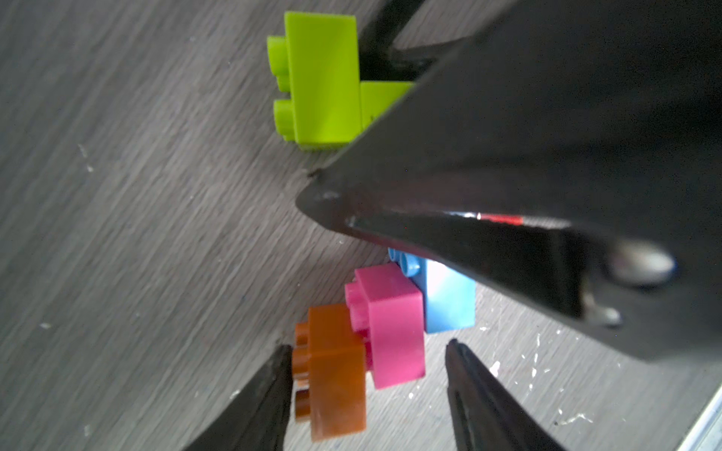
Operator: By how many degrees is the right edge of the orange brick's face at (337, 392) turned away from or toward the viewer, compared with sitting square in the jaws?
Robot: 11 degrees away from the viewer.
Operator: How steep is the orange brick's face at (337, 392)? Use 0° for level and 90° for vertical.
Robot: 7 degrees.
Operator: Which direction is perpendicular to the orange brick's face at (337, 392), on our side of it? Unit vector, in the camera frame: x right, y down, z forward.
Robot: x=0.17, y=0.06, z=-0.98
